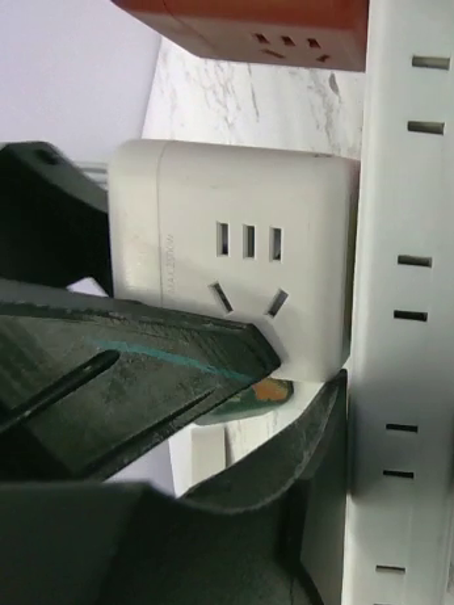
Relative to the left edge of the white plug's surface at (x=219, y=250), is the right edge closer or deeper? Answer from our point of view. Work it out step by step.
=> Normal (right, down, forward): x=-0.37, y=0.22, z=-0.90
Result: Closer
